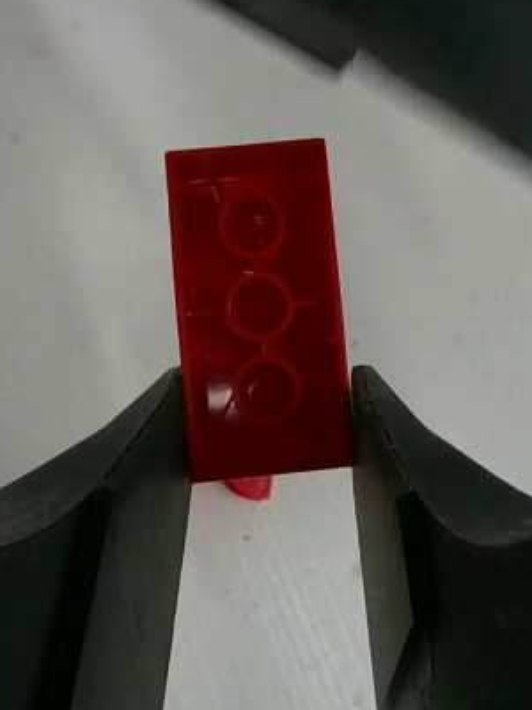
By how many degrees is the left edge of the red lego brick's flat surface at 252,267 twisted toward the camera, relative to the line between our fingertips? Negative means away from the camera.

0

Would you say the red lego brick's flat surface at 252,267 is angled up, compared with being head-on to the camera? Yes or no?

Yes

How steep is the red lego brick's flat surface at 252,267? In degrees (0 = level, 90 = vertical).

18°

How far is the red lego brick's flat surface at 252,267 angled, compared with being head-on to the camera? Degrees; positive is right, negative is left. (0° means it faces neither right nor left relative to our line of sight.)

-4

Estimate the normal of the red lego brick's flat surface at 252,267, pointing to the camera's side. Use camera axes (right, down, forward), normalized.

(-0.06, -0.09, -0.99)

